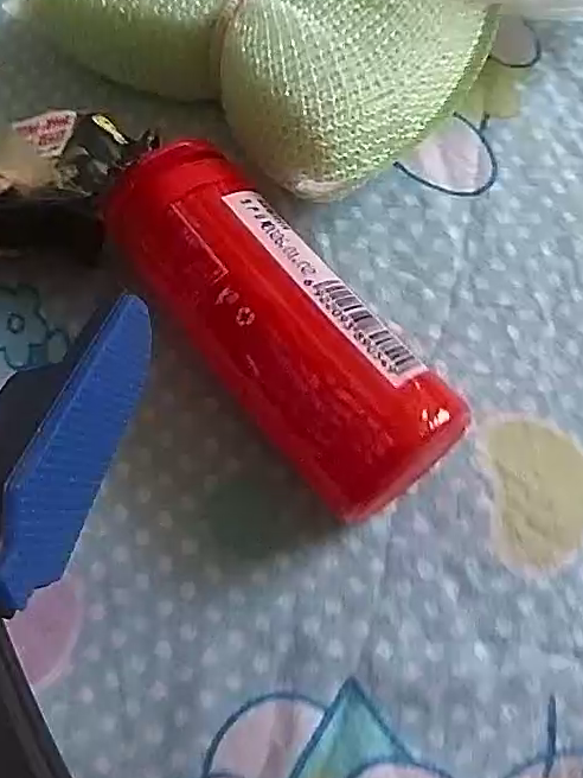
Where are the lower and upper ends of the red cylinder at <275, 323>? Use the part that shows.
<422, 474> and <137, 163>
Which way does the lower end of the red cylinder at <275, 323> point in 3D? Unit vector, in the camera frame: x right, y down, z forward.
[0.64, 0.72, -0.26]
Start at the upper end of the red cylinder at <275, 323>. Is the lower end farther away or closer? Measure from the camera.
closer
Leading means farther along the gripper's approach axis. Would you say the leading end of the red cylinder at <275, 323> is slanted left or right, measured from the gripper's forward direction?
left
